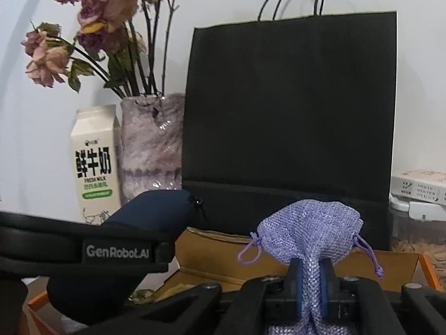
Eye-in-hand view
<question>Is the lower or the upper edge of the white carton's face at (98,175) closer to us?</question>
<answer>upper</answer>
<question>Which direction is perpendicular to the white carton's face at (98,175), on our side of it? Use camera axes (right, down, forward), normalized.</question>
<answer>[0.17, 0.14, -0.97]</answer>
